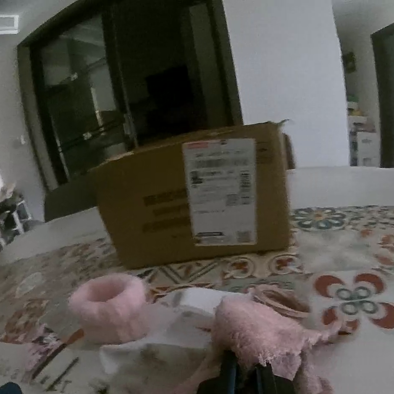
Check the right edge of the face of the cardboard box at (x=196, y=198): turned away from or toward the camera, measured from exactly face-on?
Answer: Toward
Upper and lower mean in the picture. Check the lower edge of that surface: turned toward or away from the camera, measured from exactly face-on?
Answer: Away
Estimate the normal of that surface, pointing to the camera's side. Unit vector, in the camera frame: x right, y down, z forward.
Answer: x=-0.17, y=0.33, z=-0.93
